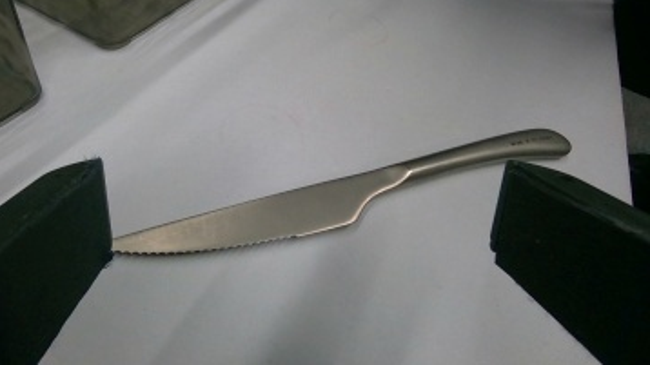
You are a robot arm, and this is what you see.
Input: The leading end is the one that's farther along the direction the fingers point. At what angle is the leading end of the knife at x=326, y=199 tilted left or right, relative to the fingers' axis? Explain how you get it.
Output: Ends: right x=563, y=126; left x=116, y=262
Axis, left to right (right, down, forward): (0.86, -0.25, 0.44)
Fingers: (-0.14, -0.38, 0.91)
Result: right by 67°
